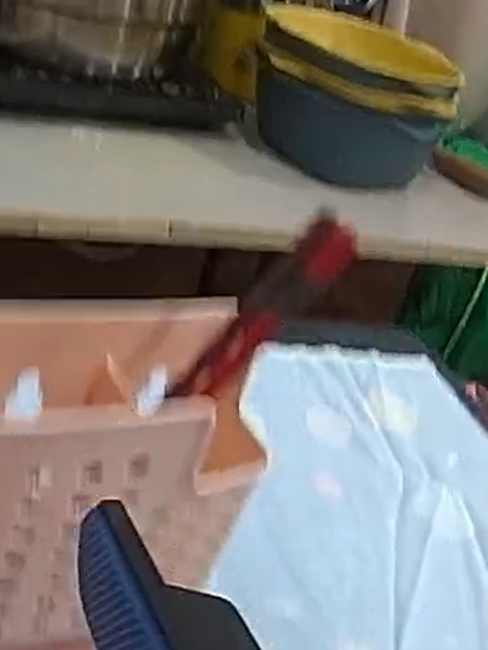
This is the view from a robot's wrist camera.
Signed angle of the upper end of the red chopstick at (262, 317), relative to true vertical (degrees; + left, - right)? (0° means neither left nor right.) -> -24
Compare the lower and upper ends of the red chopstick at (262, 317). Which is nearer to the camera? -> the upper end
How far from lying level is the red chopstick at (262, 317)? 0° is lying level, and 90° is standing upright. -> 63 deg
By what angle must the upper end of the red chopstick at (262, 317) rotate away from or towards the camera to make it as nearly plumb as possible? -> turn it towards the camera by 15 deg
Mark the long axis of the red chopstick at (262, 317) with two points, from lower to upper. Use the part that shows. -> (175, 405) and (346, 226)
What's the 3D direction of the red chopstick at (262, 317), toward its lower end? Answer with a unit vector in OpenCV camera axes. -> (-0.68, 0.69, 0.24)
